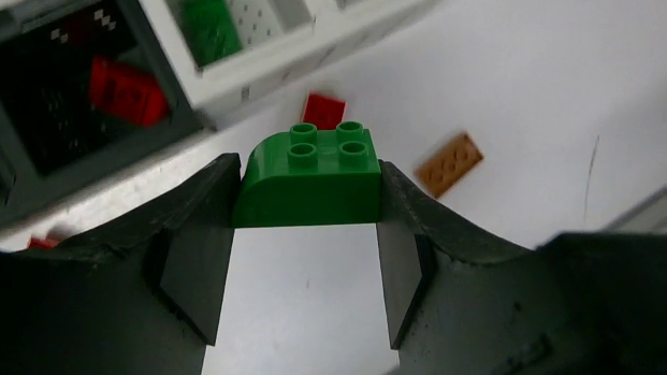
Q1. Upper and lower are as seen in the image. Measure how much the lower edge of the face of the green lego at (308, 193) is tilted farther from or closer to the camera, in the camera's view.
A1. 34 deg farther from the camera

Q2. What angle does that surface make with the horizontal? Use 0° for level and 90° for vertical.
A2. 28 deg

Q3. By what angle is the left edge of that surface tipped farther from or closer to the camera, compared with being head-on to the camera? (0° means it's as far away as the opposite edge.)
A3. 0 deg

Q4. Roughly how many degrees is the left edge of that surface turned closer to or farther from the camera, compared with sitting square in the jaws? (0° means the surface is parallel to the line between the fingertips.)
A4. 2 deg closer to the camera

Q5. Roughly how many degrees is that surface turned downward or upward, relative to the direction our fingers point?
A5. 27 deg upward

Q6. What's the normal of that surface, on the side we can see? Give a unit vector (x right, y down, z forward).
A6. [0.05, 0.54, -0.84]

